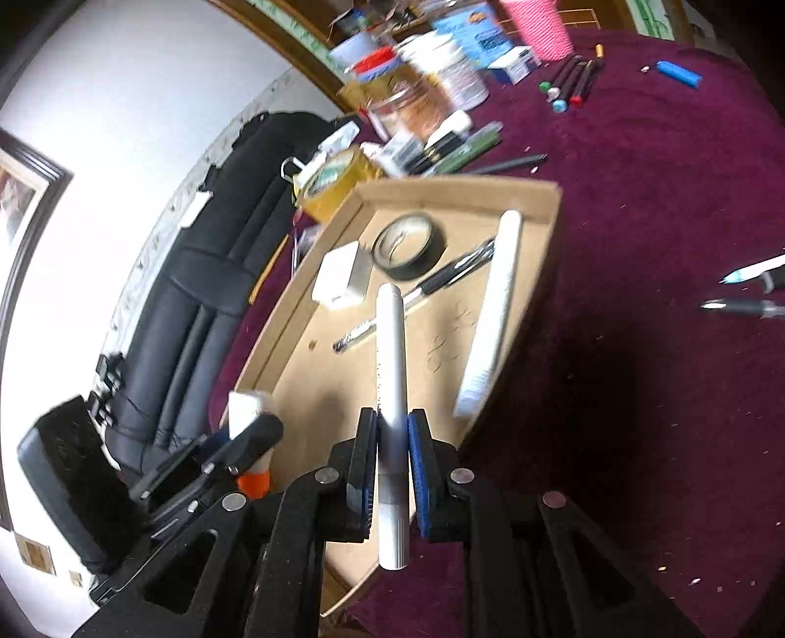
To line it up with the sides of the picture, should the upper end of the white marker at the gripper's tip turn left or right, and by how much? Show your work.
Ends: upper <389, 283>; lower <395, 570>
Result: Turn it right by 1 degree.
